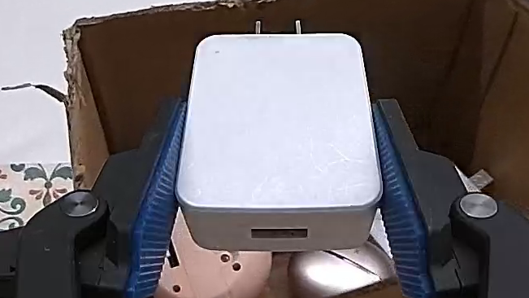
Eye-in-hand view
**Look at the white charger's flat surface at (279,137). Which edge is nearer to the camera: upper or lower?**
Lower.

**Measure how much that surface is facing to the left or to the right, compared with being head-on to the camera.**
0°.

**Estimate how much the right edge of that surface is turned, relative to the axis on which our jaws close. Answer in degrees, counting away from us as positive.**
-1

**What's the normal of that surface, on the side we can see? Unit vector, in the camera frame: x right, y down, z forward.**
[-0.02, -0.47, -0.88]

